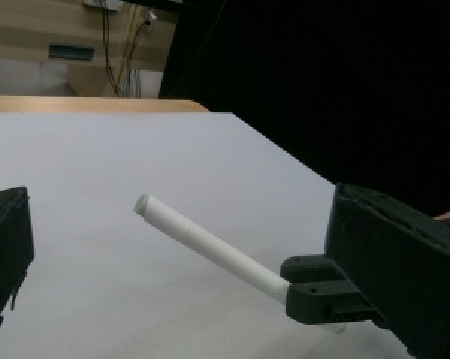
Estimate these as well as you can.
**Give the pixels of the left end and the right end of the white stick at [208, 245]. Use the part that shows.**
[137, 201] and [289, 295]

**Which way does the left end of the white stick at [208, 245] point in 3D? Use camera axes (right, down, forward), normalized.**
[-0.75, -0.53, -0.40]

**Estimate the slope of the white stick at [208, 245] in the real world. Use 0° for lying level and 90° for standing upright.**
18°

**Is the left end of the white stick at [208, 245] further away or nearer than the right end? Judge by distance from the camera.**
Nearer

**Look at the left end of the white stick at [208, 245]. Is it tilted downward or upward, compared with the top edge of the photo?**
Upward

